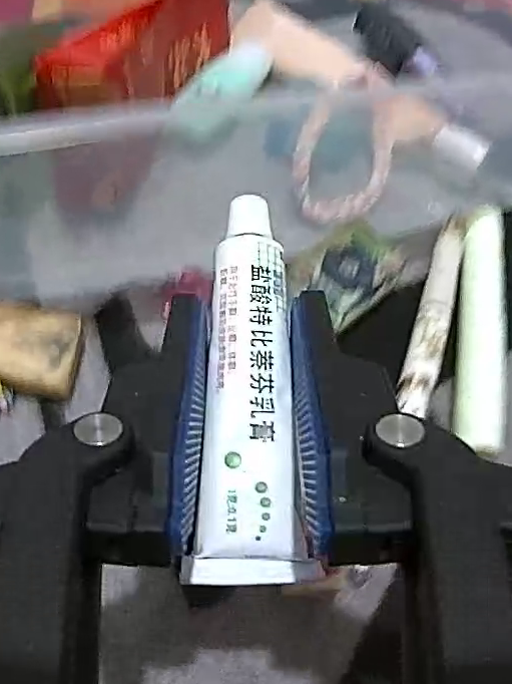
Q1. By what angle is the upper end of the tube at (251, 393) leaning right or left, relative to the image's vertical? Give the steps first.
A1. Ends: upper (253, 195); lower (249, 588)
Result: 0 degrees

